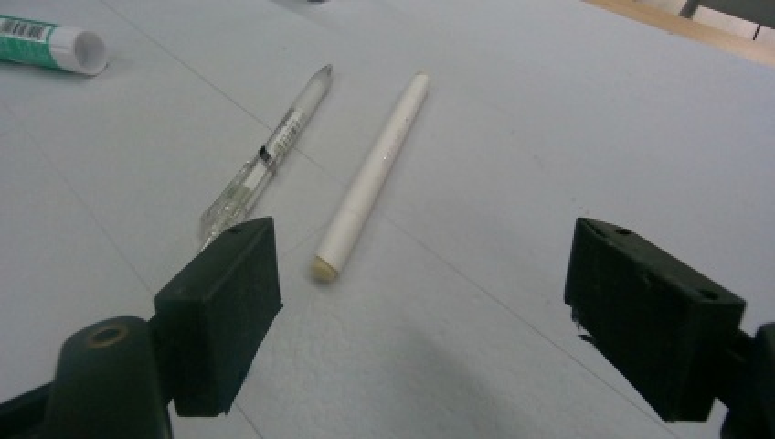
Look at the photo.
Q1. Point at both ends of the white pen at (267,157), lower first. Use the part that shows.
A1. (200,249) and (333,67)

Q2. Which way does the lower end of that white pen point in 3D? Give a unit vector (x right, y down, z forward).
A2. x=-0.29, y=0.74, z=-0.61

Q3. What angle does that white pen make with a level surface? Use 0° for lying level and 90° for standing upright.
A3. 0 degrees.

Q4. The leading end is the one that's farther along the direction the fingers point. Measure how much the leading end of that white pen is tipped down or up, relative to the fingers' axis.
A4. 33 degrees up.

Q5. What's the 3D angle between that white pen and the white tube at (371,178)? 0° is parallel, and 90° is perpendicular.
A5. 2 degrees.

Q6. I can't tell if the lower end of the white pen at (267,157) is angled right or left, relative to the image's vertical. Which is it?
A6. Left.

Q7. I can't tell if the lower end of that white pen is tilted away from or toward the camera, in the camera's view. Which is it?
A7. Toward.

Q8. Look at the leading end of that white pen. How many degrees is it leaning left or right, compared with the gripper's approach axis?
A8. 20 degrees right.

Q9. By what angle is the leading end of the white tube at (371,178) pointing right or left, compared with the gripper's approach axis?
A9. 21 degrees right.

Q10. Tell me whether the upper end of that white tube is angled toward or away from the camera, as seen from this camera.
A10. Away.

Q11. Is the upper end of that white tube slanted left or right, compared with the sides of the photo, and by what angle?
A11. 27 degrees right.

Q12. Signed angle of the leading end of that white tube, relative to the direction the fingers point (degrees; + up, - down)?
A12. 32

